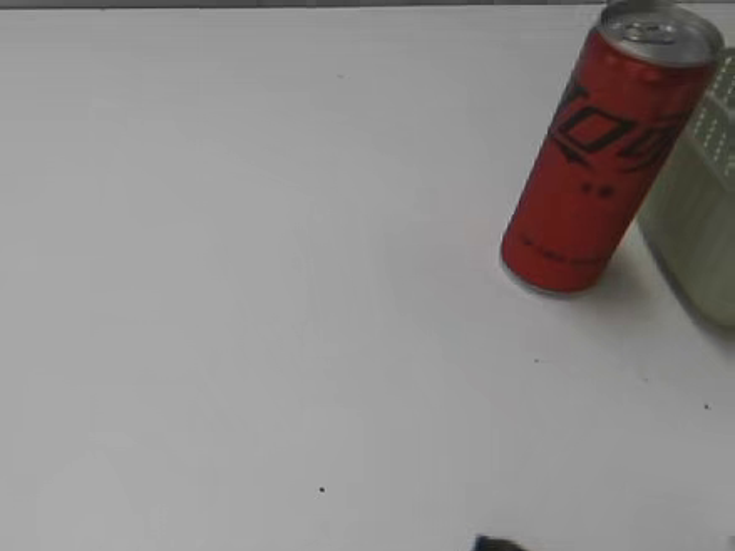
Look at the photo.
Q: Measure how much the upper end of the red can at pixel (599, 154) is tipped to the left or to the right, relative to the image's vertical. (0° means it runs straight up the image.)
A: to the right by 25 degrees
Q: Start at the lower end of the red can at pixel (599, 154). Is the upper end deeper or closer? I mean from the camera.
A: closer
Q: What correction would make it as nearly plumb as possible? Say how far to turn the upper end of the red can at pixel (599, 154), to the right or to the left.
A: 0 degrees
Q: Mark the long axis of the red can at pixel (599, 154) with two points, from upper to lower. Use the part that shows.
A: (669, 0) and (536, 290)
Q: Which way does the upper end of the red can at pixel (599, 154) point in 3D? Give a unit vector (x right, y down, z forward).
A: (0.20, -0.78, -0.59)
